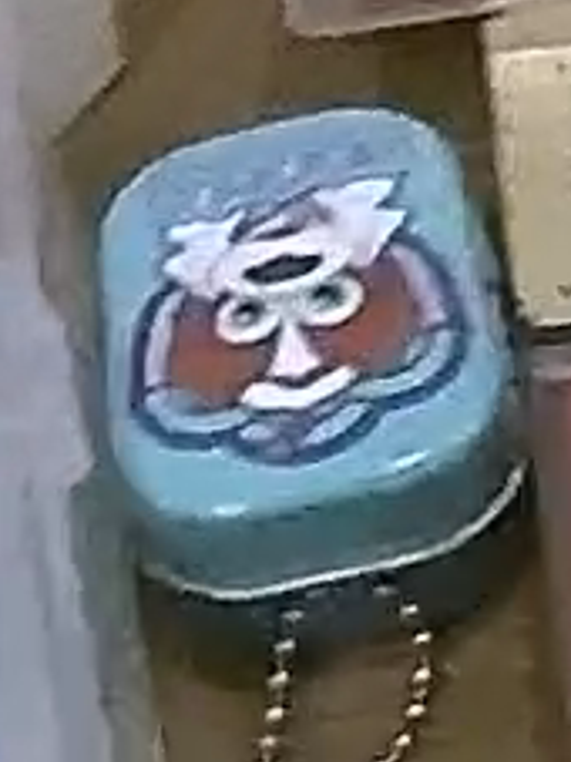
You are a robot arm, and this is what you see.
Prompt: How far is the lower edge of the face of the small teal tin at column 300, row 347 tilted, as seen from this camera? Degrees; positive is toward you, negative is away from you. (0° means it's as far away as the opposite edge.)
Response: 40

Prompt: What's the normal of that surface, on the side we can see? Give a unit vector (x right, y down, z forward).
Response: [-0.19, -0.62, -0.76]

